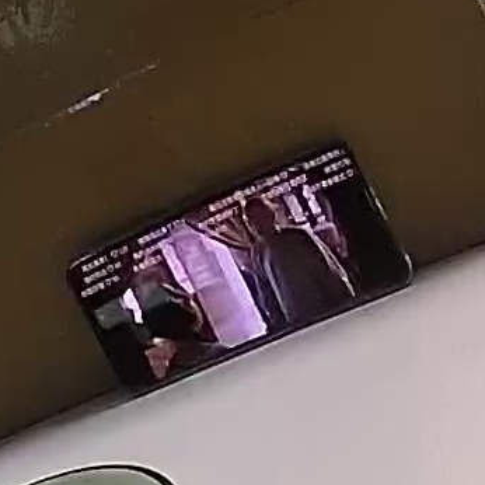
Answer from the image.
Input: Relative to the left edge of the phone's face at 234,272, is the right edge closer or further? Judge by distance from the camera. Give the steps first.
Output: Normal (right, down, forward): (-0.15, -0.02, -0.99)
Result: Closer.
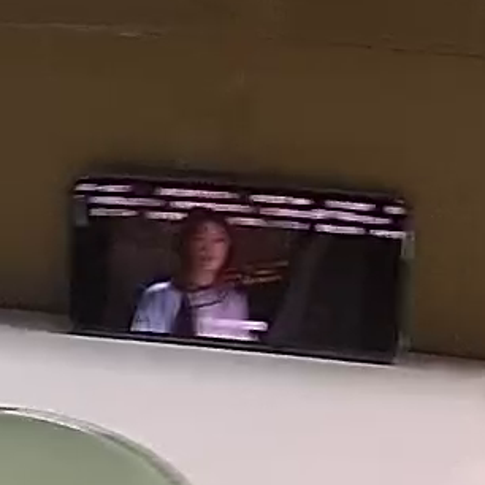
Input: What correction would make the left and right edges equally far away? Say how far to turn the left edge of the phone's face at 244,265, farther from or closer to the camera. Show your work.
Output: Normal (right, down, forward): (-0.07, -0.05, -1.00)
Result: Turn it closer to the camera by 4°.
